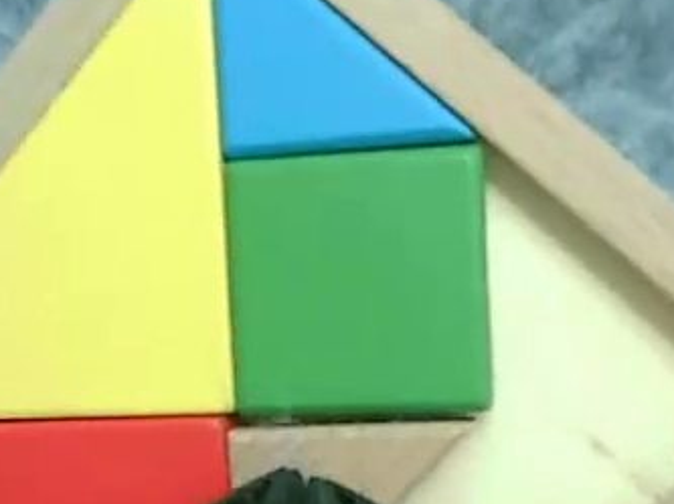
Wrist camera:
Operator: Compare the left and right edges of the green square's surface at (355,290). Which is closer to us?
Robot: Right
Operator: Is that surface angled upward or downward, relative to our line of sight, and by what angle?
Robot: 0°
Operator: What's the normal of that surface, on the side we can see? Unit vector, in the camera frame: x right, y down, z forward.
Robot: x=-0.20, y=-0.04, z=-0.98
